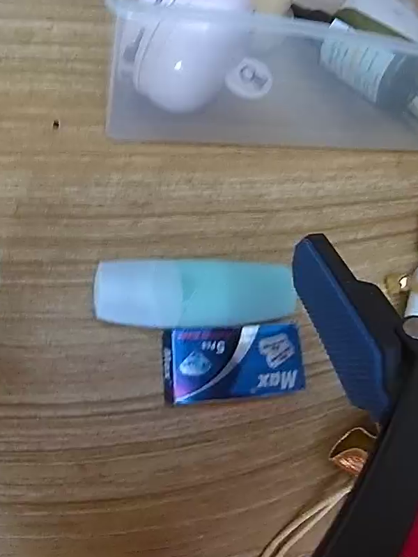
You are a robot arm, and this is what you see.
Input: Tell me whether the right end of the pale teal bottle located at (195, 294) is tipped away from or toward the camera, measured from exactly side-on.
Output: away
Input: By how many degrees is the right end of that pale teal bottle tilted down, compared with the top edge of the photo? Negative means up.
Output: 0
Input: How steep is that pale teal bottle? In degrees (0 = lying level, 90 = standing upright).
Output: 1°
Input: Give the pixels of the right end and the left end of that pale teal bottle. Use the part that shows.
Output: (295, 292) and (94, 291)
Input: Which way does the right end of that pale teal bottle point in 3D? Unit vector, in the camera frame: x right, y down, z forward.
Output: [0.94, 0.02, 0.33]
